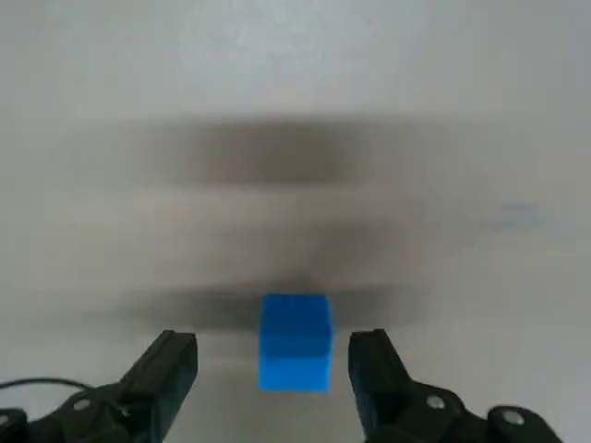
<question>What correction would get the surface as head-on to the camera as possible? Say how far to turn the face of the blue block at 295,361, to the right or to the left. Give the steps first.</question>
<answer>Normal (right, down, forward): x=-0.03, y=0.32, z=-0.95
Result: Turn it right by 2 degrees</answer>
